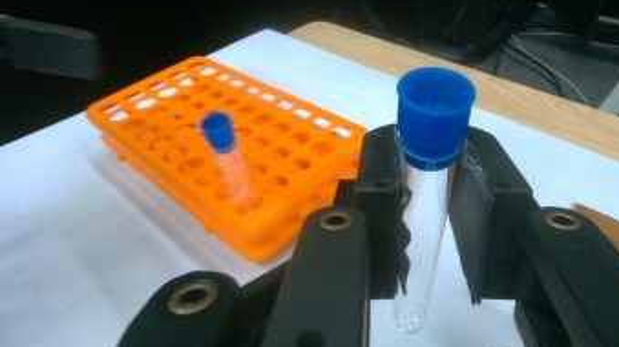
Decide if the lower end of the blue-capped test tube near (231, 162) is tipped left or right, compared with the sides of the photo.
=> Right
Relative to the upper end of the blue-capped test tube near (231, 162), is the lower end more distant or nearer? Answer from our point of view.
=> More distant
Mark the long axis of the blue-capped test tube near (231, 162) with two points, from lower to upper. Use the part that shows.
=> (249, 211) and (212, 113)
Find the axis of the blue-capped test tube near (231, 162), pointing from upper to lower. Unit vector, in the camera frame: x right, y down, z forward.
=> [0.12, 0.65, 0.75]
